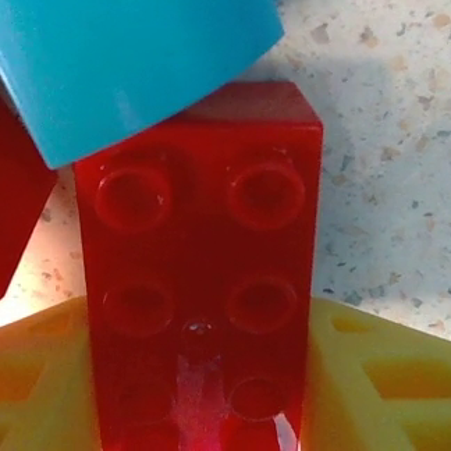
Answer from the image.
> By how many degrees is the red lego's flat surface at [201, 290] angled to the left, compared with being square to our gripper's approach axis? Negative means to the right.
-1
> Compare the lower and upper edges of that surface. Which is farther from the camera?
lower
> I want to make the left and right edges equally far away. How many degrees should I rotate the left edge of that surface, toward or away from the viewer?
turn it away from the viewer by 2°
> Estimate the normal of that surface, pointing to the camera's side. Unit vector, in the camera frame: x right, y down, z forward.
(0.07, 0.45, -0.89)
